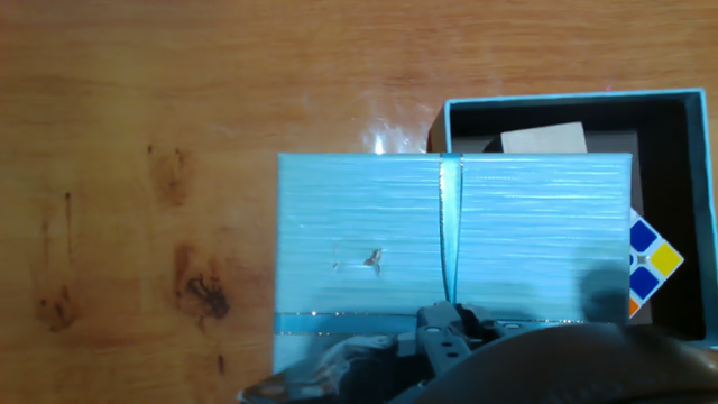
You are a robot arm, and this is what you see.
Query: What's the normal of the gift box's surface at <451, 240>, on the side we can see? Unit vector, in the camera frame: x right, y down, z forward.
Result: (-0.05, -0.03, -1.00)
